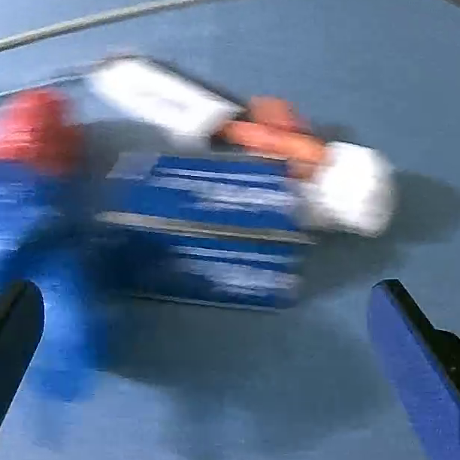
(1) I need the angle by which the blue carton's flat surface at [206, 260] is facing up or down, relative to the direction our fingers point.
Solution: 4° down
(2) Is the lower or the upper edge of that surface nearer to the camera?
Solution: upper
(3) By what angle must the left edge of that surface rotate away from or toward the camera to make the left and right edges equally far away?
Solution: turn it 6° toward the camera
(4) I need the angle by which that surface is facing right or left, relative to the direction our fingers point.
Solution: 6° left
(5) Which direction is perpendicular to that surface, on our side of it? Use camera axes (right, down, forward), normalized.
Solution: (-0.05, 0.47, -0.88)
